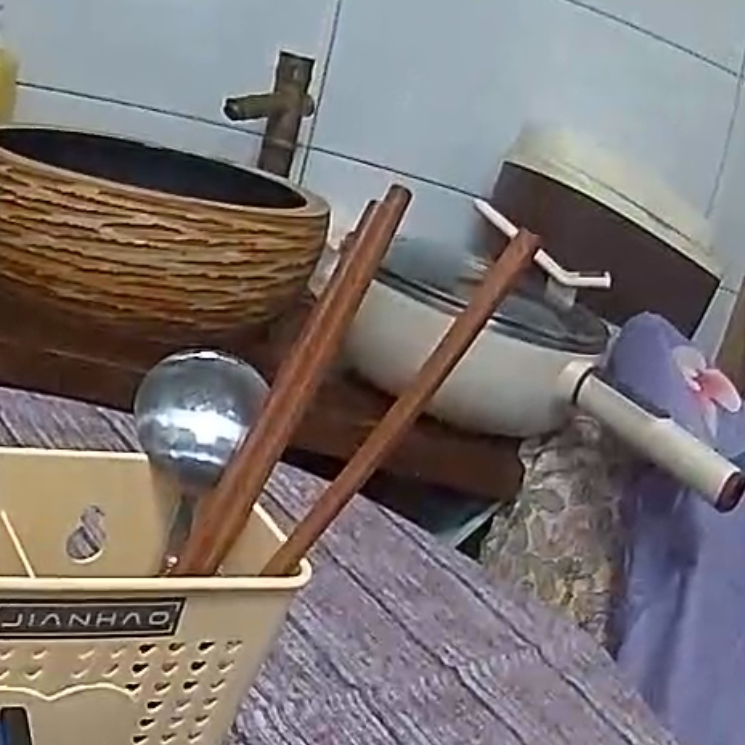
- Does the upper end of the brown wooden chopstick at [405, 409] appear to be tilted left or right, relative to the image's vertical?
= Right
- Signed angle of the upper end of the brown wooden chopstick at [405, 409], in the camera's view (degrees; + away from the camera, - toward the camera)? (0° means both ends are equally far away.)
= -1
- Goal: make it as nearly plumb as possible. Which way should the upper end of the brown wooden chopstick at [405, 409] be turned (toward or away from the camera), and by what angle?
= Turn it toward the camera by 16 deg
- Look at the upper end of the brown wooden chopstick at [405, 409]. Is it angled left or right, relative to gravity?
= Right
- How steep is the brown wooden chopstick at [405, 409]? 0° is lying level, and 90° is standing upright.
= 66 deg
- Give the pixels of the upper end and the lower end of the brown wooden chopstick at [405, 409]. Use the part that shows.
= [532, 233] and [268, 579]
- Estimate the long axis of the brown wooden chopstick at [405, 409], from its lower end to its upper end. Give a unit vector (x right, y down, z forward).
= x=0.62, y=-0.79, z=-0.01
